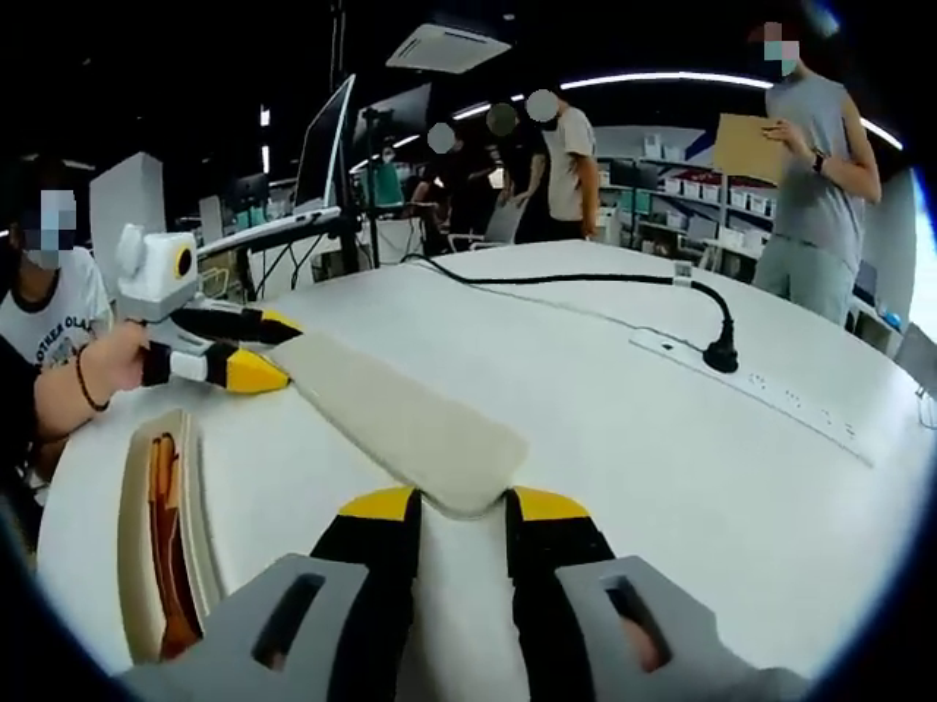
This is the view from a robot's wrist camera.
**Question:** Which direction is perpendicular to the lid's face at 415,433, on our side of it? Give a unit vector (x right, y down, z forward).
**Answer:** (-0.02, -0.89, -0.46)

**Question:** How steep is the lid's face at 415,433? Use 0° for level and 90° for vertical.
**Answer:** 1°

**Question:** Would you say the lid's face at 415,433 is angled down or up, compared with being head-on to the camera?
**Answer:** up

